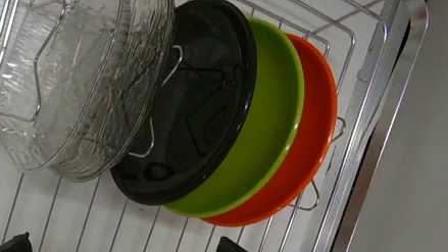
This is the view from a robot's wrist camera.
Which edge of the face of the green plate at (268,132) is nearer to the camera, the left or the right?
The right edge.
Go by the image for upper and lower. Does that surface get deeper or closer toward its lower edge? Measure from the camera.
Closer.
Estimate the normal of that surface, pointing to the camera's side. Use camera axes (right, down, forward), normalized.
(-0.50, -0.30, -0.81)
